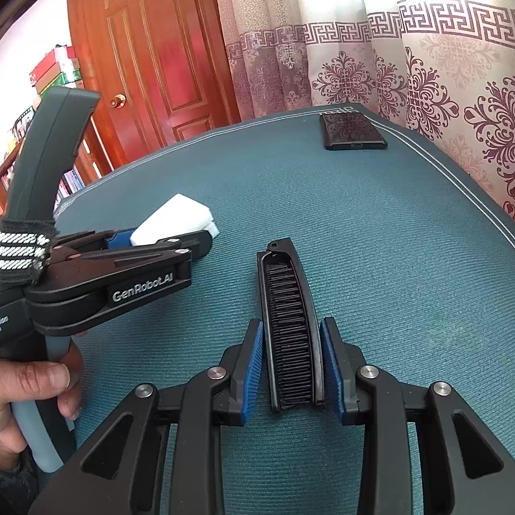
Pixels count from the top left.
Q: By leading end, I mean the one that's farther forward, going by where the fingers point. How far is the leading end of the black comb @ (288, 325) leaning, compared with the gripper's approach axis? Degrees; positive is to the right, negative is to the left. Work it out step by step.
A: Ends: upper (276, 239); lower (302, 409)
Axis, lower to upper (right, down, forward): [-0.05, -0.73, 0.68]
Fingers: [0.12, -0.23, 0.96]
Result: -9
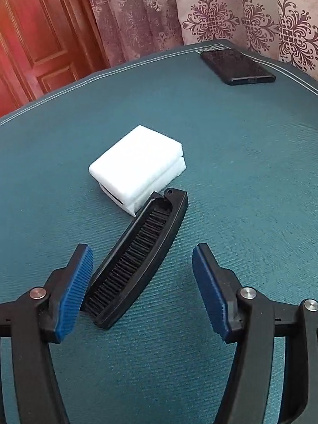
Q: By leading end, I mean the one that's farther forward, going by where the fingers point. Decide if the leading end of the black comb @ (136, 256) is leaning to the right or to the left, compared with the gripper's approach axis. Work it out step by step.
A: Ends: upper (177, 187); lower (92, 322)
Axis, lower to upper (right, down, forward): [0.47, -0.77, 0.42]
Fingers: [-0.08, -0.35, 0.93]
Result: Right.
